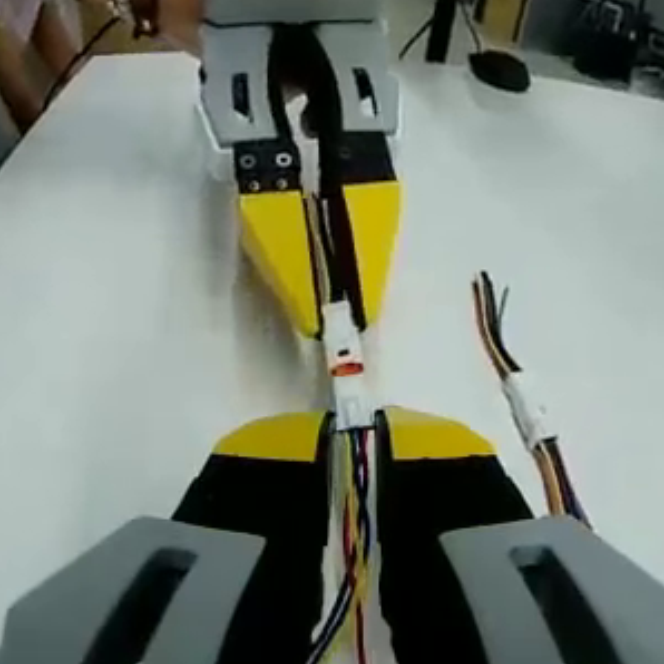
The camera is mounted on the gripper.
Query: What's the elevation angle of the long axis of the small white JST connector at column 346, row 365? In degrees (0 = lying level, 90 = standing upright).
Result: 7 degrees
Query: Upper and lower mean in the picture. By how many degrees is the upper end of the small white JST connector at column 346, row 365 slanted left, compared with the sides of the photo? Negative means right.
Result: 10
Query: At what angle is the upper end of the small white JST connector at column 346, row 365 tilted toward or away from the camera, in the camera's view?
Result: 30 degrees away
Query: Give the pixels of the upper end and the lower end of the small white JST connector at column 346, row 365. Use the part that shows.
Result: column 334, row 302 and column 357, row 428
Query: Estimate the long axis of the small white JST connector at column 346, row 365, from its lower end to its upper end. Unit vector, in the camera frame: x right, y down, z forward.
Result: x=-0.13, y=-0.82, z=0.55
